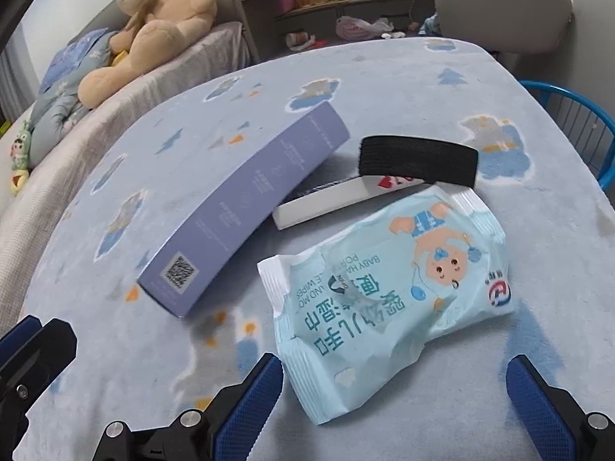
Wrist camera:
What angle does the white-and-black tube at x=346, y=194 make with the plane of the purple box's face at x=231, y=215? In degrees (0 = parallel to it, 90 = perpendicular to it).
37°

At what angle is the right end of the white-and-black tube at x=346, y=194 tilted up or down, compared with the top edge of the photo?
up by 17°

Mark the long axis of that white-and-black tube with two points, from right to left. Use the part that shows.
x=421, y=174 and x=273, y=218

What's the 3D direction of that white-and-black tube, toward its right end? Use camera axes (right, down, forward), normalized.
(0.94, -0.30, -0.15)

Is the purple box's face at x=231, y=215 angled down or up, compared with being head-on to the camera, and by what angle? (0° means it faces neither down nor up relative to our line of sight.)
up by 5°

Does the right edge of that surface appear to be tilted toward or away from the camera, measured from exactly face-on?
away from the camera

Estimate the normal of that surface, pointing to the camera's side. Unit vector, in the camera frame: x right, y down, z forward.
(0.49, -0.03, -0.87)

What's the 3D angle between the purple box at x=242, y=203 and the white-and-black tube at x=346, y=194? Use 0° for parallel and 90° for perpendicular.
43°

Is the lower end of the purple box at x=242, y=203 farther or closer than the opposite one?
closer

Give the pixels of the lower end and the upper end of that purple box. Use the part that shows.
x=159, y=305 and x=339, y=115

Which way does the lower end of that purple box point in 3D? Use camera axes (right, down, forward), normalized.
(-0.60, 0.71, -0.37)

